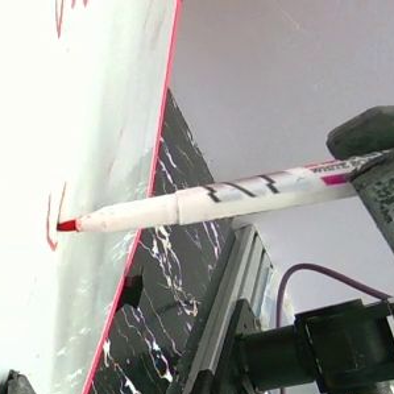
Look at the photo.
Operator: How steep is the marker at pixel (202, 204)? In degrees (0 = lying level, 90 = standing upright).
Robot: 67 deg
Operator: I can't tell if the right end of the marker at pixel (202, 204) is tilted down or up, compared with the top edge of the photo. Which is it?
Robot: up
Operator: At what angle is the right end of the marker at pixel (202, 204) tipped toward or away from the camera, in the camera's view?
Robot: 1 deg away
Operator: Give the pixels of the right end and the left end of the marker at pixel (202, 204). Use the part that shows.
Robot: (382, 173) and (58, 228)
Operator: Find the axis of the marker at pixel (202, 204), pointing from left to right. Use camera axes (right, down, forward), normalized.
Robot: [0.99, -0.14, 0.01]
